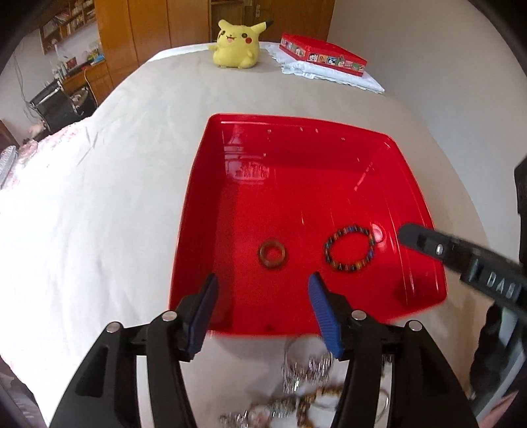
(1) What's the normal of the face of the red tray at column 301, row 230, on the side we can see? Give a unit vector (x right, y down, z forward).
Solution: [0.07, -0.50, -0.86]
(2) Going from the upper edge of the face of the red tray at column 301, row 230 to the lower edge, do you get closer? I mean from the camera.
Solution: Yes
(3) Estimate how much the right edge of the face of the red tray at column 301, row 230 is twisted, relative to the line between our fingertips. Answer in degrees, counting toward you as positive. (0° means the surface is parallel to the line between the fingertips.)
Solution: -3
